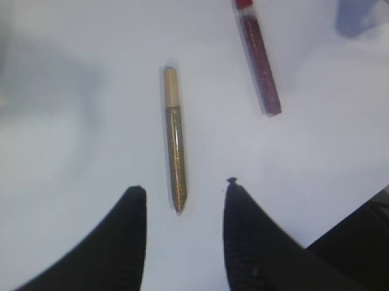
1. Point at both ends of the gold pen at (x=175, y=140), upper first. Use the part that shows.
(x=169, y=67) and (x=181, y=215)
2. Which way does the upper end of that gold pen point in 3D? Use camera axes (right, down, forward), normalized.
(-0.07, -0.97, -0.22)
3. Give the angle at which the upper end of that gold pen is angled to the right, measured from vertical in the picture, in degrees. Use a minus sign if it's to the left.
-5
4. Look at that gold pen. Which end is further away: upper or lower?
the lower end
